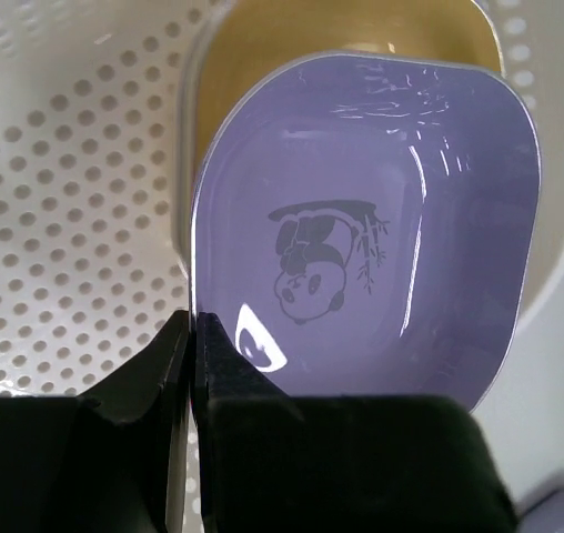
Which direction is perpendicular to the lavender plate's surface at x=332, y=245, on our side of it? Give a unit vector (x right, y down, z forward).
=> x=0.37, y=0.20, z=-0.91
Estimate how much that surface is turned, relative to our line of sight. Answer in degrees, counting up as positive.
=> -11
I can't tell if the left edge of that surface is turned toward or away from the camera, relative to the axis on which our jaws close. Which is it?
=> toward
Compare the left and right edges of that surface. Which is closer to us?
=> left
